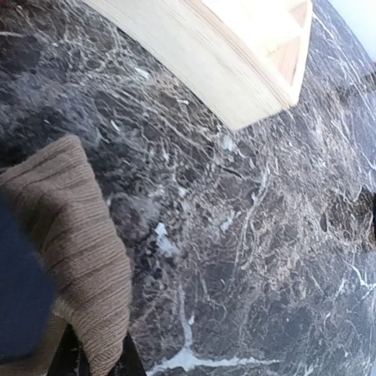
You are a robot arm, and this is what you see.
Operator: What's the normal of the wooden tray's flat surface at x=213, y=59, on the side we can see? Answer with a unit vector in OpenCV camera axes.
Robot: (-0.43, 0.77, -0.48)
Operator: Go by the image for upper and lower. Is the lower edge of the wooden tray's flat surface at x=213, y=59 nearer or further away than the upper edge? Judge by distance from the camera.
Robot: Further away.
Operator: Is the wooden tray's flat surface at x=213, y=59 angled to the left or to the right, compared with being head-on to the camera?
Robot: Left.
